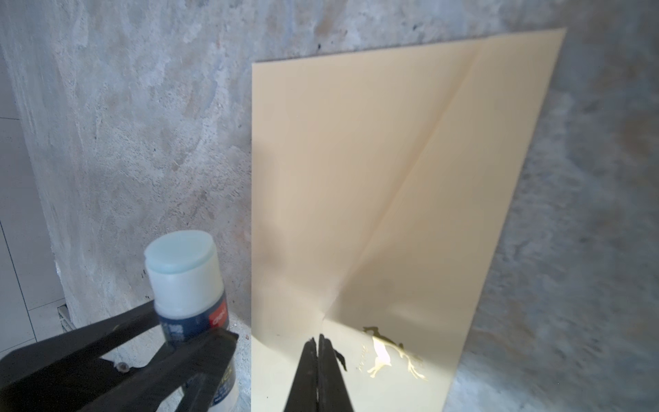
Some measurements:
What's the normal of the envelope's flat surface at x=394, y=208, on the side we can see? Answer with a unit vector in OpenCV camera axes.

x=-0.47, y=0.15, z=-0.87

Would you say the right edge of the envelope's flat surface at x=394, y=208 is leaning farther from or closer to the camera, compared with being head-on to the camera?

closer

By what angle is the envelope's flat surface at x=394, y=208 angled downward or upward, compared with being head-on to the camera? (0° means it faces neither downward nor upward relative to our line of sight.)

10° down

